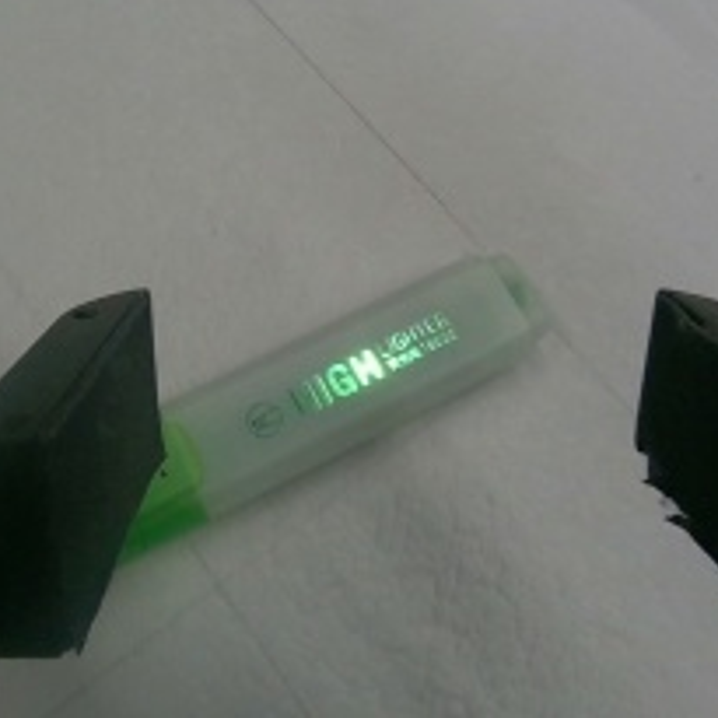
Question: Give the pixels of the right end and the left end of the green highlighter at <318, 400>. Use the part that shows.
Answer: <526, 281> and <99, 524>

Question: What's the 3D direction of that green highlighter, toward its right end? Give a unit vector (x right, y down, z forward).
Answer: (0.84, -0.47, 0.25)

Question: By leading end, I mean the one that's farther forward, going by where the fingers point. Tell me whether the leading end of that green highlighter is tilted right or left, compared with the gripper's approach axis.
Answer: Right

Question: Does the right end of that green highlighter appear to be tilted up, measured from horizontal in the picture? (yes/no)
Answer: Yes

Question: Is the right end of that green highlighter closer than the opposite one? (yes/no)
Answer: No

